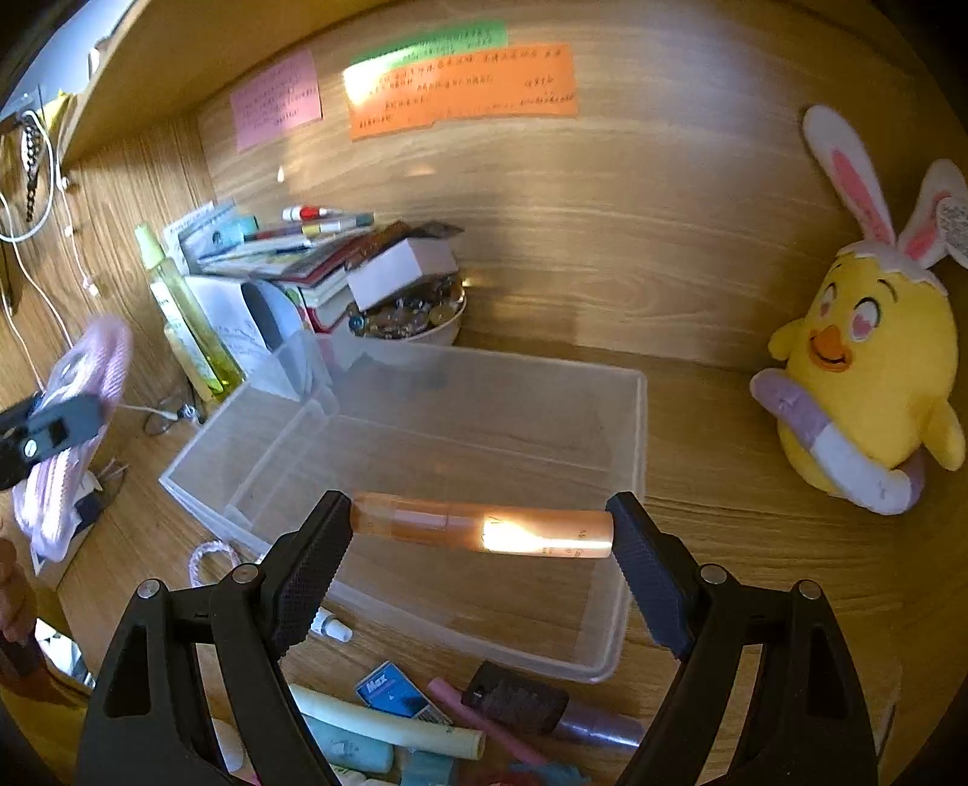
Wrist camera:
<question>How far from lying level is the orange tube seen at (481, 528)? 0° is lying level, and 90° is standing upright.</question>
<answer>6°.</answer>
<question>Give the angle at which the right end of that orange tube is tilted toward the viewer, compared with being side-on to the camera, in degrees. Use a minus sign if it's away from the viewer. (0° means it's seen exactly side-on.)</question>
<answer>3</answer>
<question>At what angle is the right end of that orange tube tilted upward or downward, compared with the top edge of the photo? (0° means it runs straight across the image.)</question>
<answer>Down by 5°.</answer>
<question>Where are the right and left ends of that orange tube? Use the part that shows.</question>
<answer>(613, 535) and (351, 511)</answer>
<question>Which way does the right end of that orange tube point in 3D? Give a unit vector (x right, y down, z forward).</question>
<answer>x=0.99, y=0.07, z=-0.07</answer>
